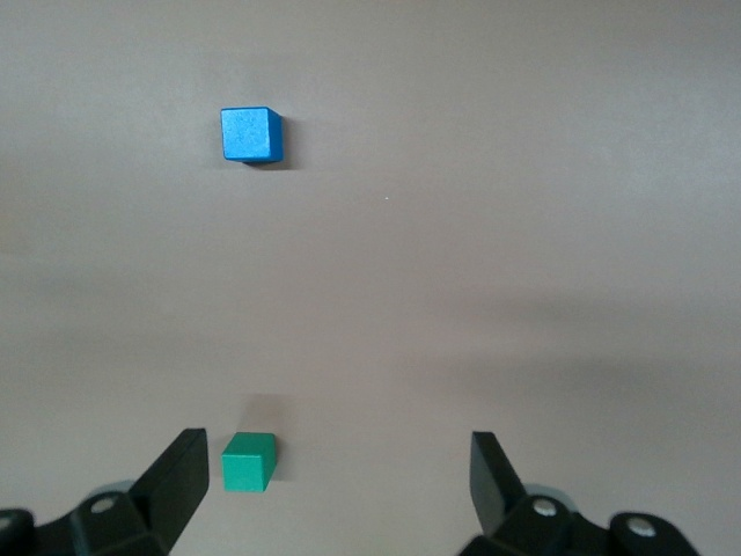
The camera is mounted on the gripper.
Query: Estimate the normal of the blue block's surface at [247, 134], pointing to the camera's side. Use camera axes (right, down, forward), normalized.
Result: x=-0.04, y=0.23, z=-0.97
